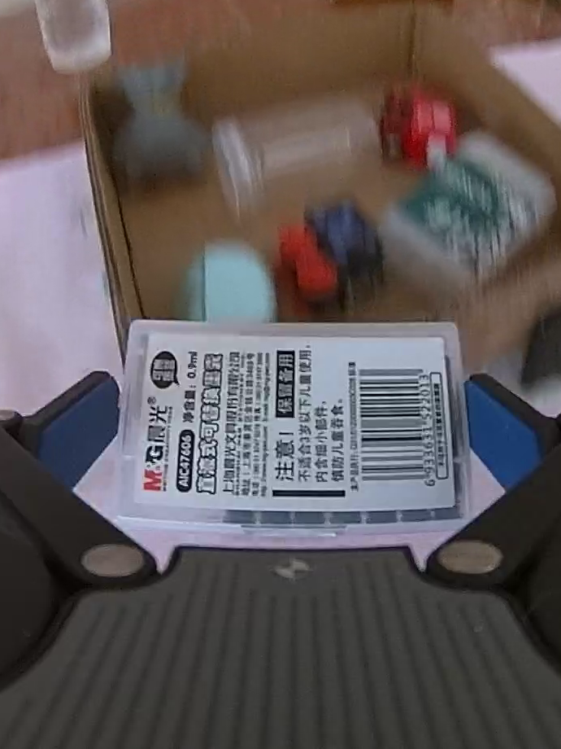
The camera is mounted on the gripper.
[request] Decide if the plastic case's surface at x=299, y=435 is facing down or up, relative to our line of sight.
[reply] Up
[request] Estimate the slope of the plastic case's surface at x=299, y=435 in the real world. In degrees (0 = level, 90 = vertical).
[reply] 11 deg
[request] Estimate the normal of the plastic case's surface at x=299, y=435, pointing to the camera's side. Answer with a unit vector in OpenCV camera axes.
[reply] x=-0.02, y=-0.31, z=-0.95
